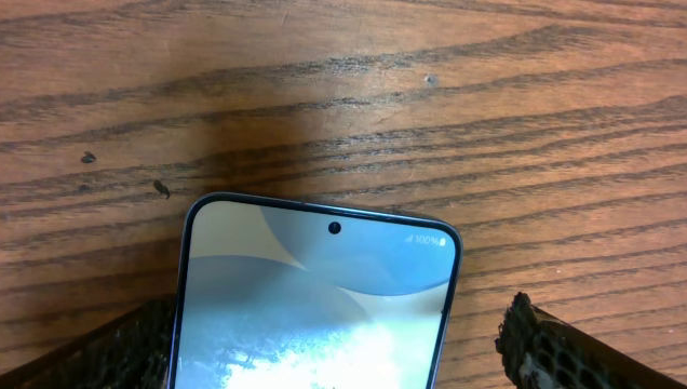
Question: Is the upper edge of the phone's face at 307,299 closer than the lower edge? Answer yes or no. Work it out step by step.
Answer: Normal (right, down, forward): x=0.17, y=0.14, z=-0.97
Result: Yes

